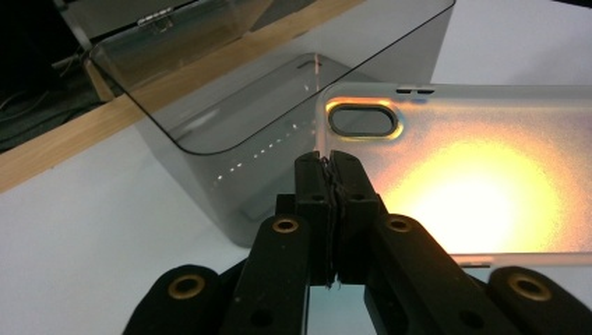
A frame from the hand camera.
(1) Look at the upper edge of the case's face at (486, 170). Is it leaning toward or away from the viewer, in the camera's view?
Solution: away from the viewer
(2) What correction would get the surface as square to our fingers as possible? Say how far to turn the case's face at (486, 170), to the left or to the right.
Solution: turn it to the right by 1°
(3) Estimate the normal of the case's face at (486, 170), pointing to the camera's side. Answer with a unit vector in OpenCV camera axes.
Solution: x=-0.01, y=-0.36, z=-0.93
